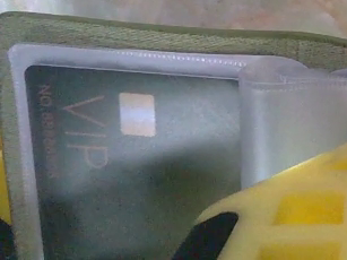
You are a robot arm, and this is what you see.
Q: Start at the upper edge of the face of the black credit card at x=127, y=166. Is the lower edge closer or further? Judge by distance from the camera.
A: further
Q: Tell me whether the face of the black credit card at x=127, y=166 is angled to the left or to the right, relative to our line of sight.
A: to the left
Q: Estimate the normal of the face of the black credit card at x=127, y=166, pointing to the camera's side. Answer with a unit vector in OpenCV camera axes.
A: [-0.46, 0.45, -0.77]
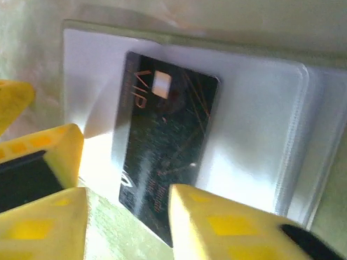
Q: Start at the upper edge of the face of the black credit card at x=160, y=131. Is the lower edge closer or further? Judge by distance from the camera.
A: further
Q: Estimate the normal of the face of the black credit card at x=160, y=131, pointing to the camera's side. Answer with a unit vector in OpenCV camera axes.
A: [-0.54, 0.17, -0.83]
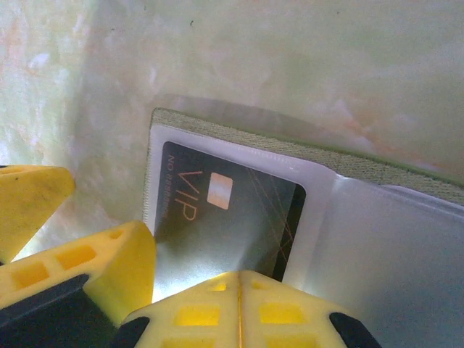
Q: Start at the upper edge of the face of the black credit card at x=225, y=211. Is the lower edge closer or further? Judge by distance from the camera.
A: further
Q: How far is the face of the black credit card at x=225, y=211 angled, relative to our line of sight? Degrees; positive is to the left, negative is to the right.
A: 33
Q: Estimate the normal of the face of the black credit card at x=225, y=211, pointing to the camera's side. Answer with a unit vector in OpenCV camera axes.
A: [-0.51, 0.17, -0.84]
